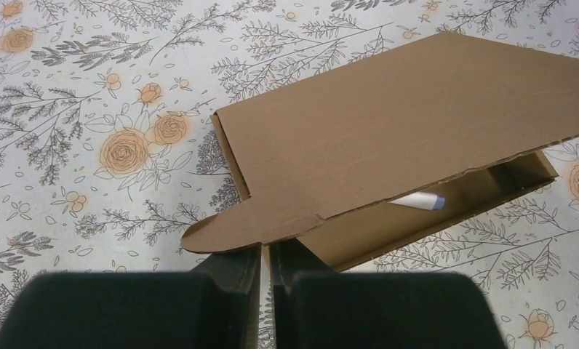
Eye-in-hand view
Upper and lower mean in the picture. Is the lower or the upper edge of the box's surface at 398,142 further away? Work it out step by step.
Normal (right, down, forward): x=-0.19, y=-0.81, z=-0.55
Result: upper
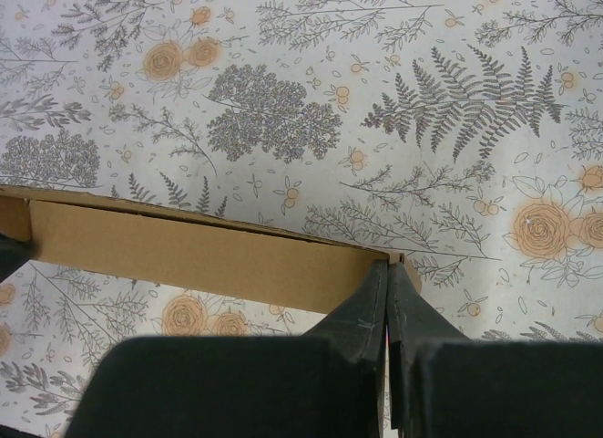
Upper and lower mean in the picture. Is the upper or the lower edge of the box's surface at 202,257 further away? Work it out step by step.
Normal (right, down, forward): x=-0.41, y=0.12, z=-0.91
Result: lower
